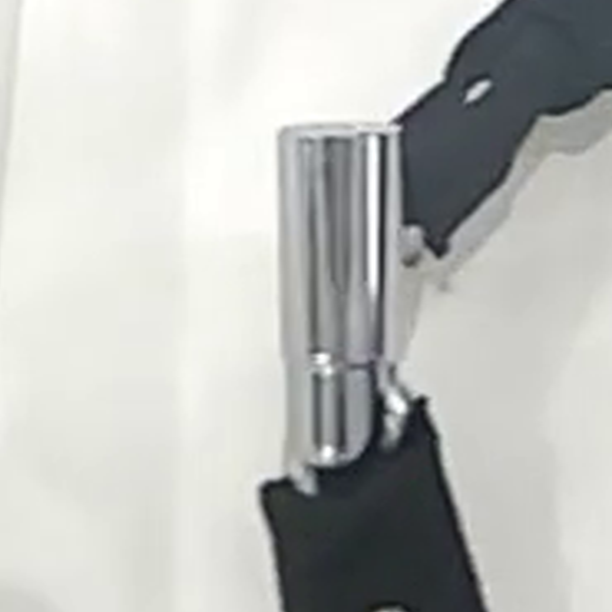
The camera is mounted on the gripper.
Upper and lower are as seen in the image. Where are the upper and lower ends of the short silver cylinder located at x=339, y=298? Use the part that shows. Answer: x=335, y=121 and x=344, y=480
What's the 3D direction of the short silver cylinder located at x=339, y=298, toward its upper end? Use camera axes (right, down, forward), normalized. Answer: x=-0.03, y=-0.99, z=-0.15
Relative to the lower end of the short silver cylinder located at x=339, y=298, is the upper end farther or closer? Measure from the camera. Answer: Closer
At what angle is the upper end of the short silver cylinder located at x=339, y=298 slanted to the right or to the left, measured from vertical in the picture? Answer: 1 degree left
